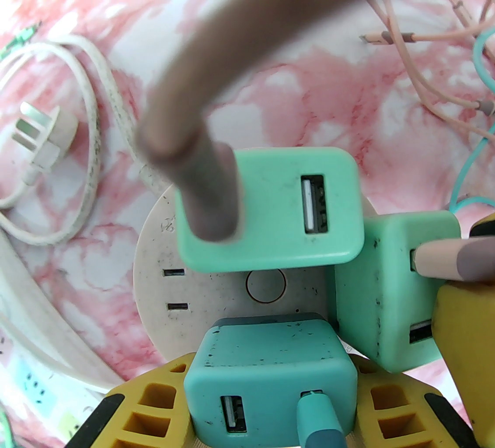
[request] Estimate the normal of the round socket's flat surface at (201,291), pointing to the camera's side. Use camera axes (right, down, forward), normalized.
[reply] [-0.05, 0.03, -1.00]
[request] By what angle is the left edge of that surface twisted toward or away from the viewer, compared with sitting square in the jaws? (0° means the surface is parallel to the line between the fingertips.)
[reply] 1 deg away from the viewer
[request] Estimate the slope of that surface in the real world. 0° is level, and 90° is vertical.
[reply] 2 deg
